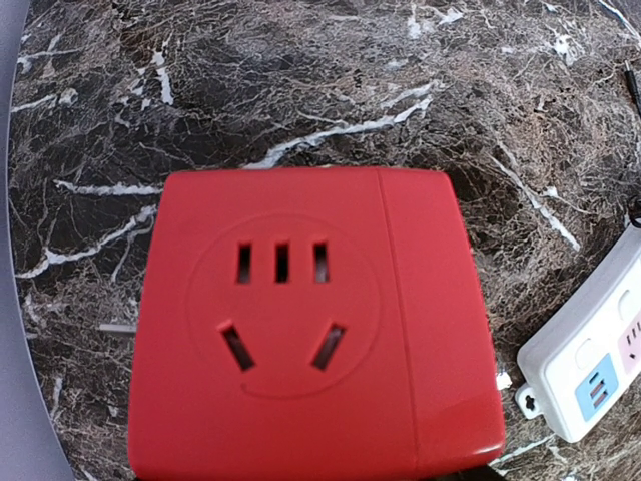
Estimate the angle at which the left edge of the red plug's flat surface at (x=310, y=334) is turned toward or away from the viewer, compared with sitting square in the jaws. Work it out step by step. Normal (right, down, forward): [0.06, -0.46, -0.88]
Line between the fingertips: [1.00, -0.02, 0.01]
Result: 4 degrees toward the viewer
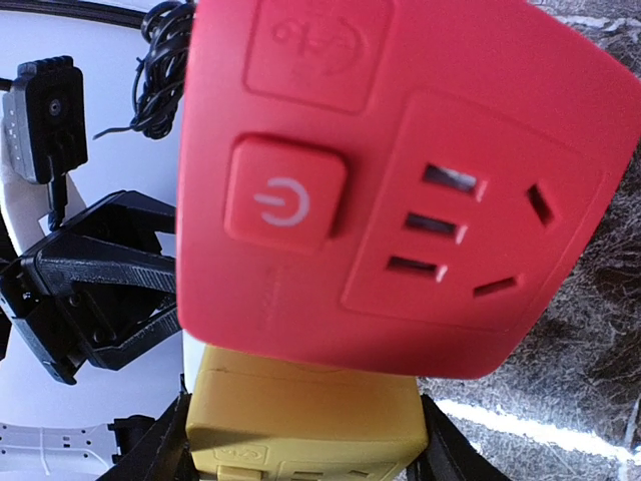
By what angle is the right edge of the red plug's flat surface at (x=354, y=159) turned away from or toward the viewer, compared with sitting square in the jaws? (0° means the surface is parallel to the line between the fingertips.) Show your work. Normal (right, down, forward): [-0.04, 0.48, -0.88]
Line between the fingertips: [1.00, -0.01, 0.02]
Result: 4 degrees toward the viewer
